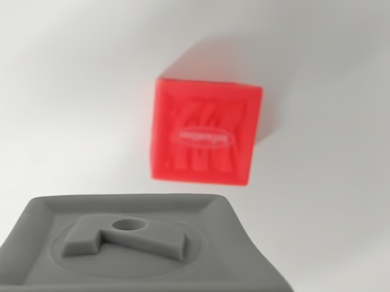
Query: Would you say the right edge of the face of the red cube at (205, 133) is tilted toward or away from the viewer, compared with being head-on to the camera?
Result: away from the viewer
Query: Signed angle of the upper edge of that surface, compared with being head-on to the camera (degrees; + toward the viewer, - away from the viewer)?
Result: 6
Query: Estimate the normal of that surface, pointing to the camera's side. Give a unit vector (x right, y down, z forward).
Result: [0.12, 0.14, -0.98]
